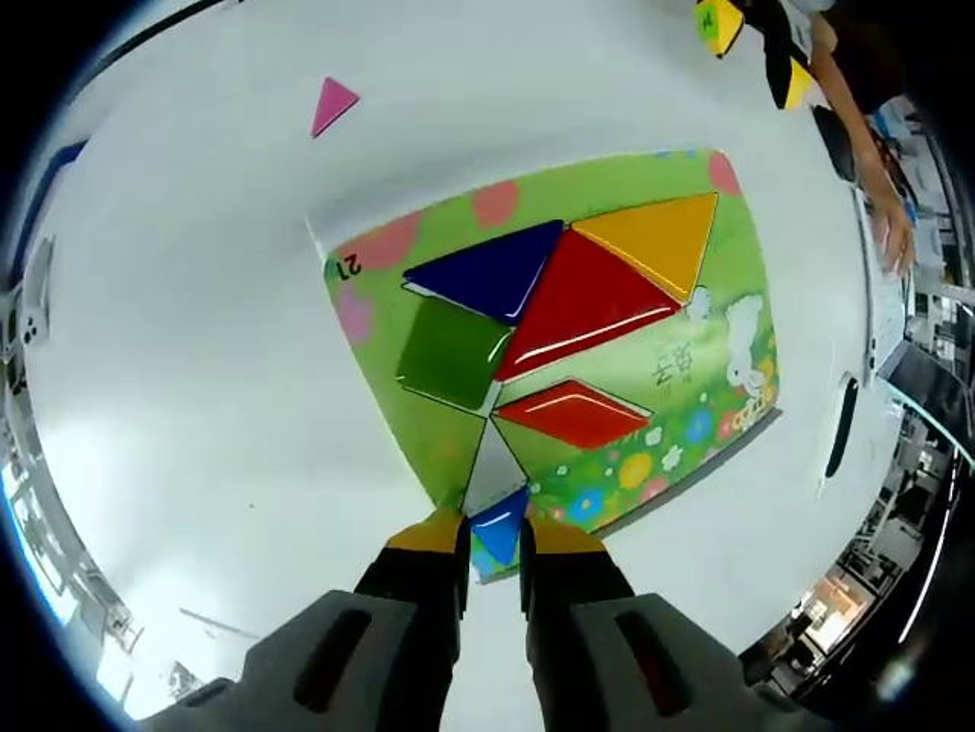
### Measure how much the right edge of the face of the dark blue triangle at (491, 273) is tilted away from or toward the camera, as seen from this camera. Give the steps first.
Normal (right, down, forward): [0.11, 0.17, -0.98]
Result: Away by 7 deg.

